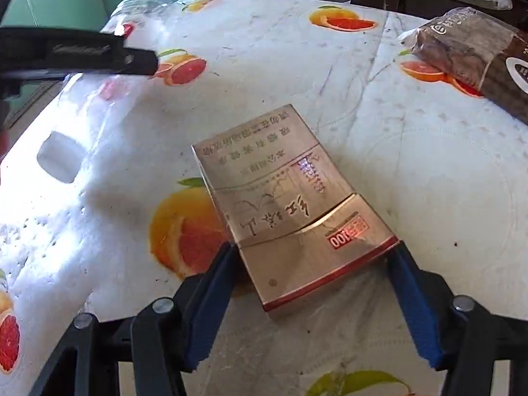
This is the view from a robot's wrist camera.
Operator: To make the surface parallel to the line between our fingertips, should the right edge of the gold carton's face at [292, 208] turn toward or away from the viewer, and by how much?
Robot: turn it 2 deg away from the viewer
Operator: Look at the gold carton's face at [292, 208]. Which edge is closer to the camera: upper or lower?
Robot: the lower edge
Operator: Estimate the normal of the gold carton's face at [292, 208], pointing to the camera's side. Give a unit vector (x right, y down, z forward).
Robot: (-0.18, -0.51, -0.84)
